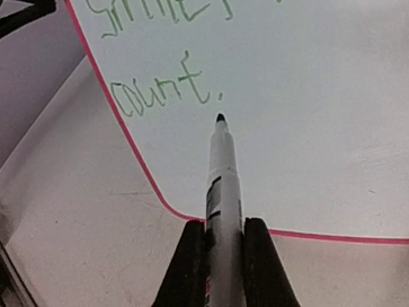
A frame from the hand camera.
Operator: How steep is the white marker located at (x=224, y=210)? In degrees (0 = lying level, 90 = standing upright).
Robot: 21°.
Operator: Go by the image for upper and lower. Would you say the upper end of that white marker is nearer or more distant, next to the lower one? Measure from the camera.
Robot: More distant.
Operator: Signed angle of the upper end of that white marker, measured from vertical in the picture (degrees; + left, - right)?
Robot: 0
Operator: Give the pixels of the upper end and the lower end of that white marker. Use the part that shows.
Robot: (x=224, y=114) and (x=224, y=306)
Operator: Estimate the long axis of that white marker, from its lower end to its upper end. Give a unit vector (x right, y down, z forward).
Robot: [0.04, -0.58, 0.82]
